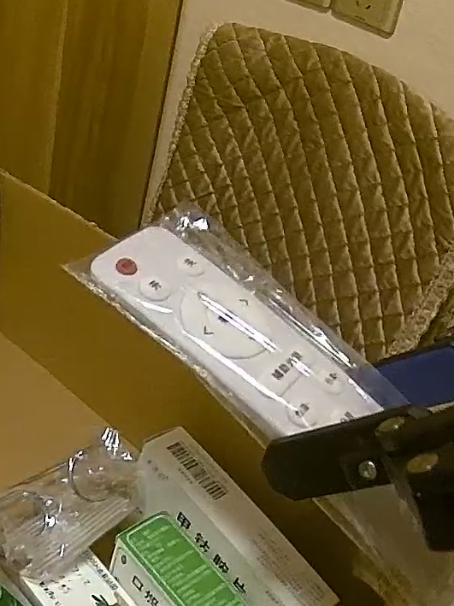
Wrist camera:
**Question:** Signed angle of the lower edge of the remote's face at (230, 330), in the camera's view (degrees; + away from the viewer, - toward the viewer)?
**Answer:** -40

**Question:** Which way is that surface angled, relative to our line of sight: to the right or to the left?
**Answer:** right

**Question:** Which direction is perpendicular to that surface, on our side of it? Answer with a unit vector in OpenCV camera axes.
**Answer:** x=0.30, y=-0.65, z=-0.70

